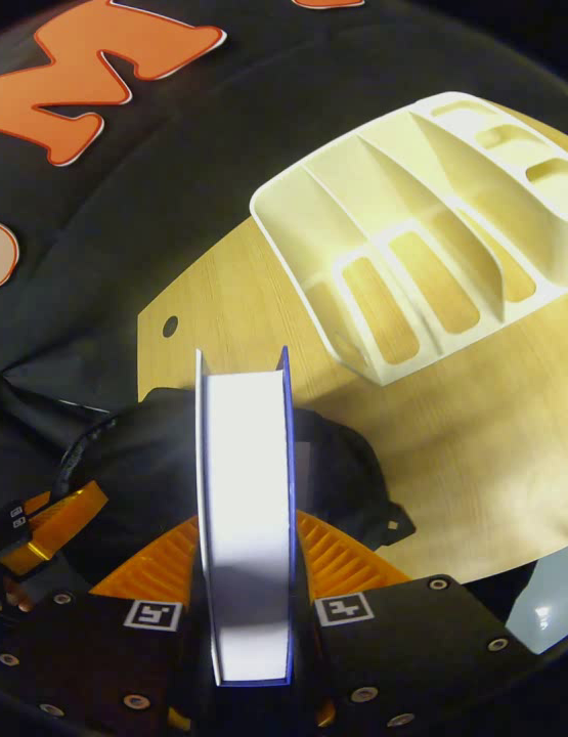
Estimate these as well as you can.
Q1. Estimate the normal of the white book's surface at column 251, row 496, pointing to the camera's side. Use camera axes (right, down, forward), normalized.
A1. [0.10, -0.34, -0.93]

